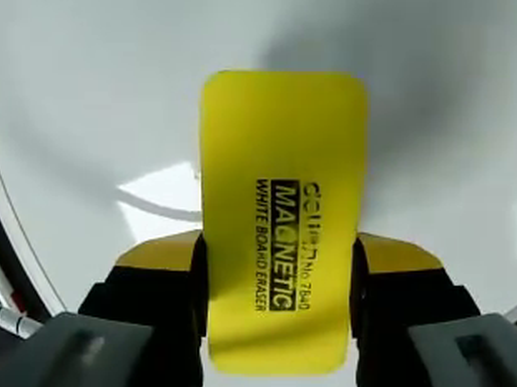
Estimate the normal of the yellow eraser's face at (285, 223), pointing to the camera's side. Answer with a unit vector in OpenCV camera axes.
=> (-0.05, 0.24, -0.97)
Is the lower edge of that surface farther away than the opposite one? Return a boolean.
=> true
